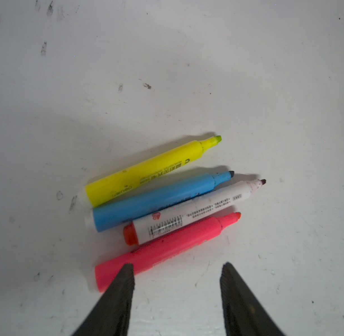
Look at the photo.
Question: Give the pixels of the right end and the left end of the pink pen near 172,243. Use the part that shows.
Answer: 241,214 and 95,276

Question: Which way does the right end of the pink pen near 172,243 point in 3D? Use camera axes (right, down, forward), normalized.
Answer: (0.92, -0.24, 0.31)

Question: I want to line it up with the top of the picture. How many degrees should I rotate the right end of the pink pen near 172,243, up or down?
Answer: Turn it 23 deg down.

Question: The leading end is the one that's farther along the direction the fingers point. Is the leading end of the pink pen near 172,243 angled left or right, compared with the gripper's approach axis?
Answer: Right.

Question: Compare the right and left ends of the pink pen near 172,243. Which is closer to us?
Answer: The left end.

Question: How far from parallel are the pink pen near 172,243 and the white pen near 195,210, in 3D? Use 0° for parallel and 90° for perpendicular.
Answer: 2 deg.

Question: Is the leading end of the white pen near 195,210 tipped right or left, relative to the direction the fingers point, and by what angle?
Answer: 65 deg right.

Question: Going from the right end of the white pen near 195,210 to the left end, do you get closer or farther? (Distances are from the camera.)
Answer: Closer.

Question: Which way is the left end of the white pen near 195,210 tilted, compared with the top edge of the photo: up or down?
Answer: Down.

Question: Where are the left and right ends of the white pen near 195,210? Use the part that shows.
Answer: 124,239 and 265,180

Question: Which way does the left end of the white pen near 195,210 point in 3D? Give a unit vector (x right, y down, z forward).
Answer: (-0.91, 0.26, -0.33)

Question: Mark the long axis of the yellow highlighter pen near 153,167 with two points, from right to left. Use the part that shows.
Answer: 221,137 and 79,201

